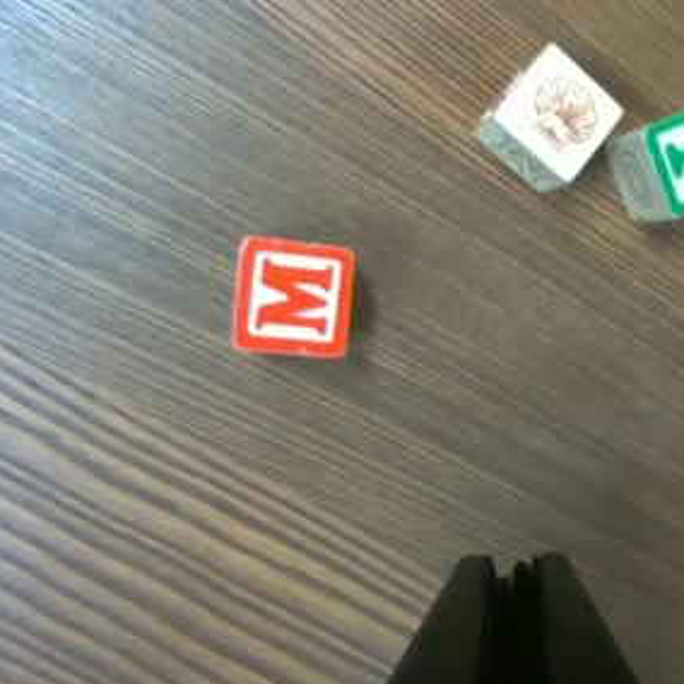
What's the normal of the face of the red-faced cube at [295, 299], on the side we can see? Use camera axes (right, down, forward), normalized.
[0.07, 0.09, -0.99]
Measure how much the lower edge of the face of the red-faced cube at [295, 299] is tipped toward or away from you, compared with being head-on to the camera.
2 deg away from me
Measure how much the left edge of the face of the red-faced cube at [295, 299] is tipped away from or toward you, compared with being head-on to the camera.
1 deg toward me
